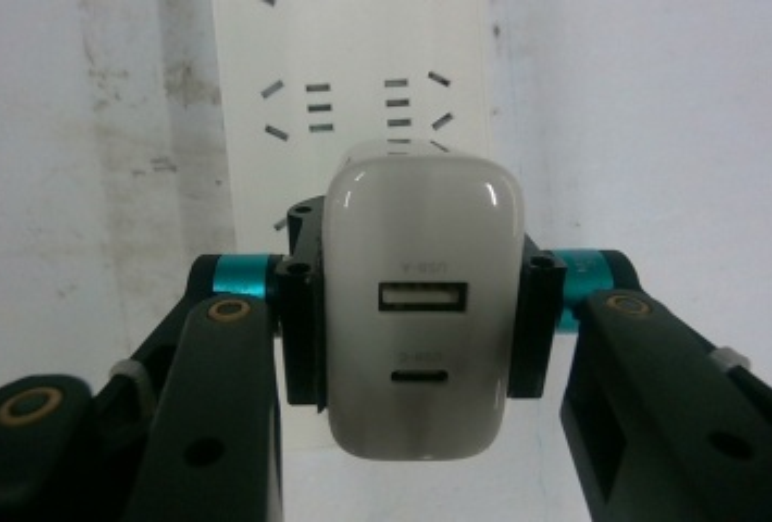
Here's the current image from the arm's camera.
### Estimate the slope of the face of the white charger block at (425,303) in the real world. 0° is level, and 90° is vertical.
14°

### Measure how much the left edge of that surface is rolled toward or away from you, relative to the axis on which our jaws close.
1° away

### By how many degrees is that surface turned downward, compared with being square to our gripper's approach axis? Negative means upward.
-1

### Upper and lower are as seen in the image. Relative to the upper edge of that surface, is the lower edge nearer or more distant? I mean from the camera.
More distant

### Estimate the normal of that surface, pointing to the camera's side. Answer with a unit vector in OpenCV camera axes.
x=0.04, y=0.29, z=-0.96

